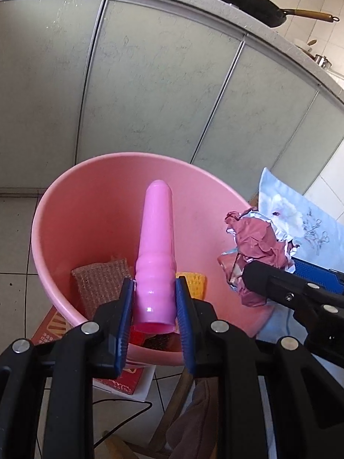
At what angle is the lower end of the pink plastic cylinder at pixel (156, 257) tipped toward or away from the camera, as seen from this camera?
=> 41 degrees toward the camera
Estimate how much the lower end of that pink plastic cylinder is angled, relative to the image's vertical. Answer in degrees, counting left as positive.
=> 2
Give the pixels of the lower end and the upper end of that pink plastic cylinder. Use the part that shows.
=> (153, 333) and (159, 180)
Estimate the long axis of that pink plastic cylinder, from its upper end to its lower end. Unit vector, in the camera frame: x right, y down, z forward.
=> (0.02, 0.74, -0.68)
